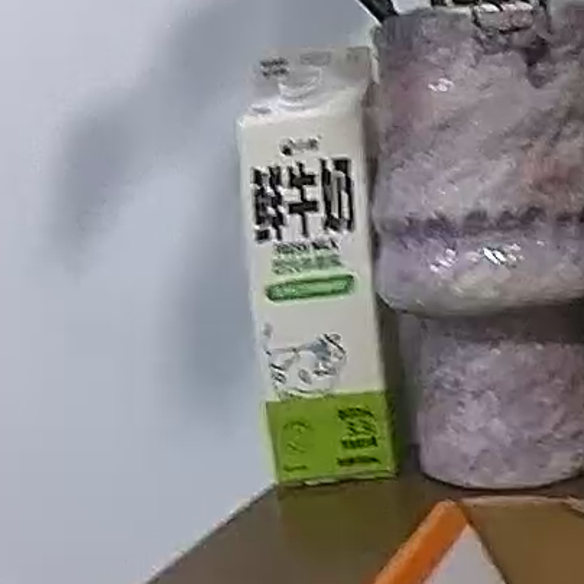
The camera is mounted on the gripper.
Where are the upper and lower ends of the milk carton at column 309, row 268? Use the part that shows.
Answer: column 299, row 51 and column 336, row 485
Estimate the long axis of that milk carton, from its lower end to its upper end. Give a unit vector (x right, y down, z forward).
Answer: (-0.13, -0.99, -0.10)
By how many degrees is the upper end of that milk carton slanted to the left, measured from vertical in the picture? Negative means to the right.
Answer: 5
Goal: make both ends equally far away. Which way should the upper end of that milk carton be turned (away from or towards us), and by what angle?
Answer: turn it 5° away from us
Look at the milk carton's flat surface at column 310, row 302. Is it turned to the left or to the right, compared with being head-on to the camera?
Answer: left
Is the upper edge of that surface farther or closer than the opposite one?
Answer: closer
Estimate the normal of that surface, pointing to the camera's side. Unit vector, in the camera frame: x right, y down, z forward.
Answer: (-0.28, 0.13, -0.95)
